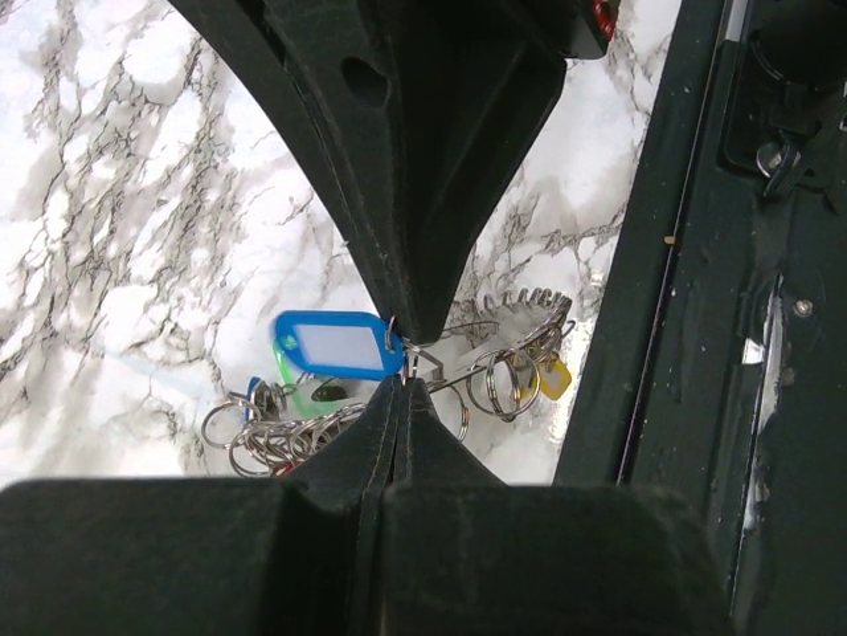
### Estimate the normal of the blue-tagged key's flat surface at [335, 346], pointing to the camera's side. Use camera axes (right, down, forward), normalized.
x=-0.46, y=0.51, z=-0.73

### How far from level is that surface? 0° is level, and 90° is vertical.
59°

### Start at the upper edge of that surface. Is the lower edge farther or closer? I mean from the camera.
farther

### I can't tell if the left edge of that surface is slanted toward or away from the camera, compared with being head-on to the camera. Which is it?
away

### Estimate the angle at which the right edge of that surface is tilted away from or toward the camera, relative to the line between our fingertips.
toward by 27°

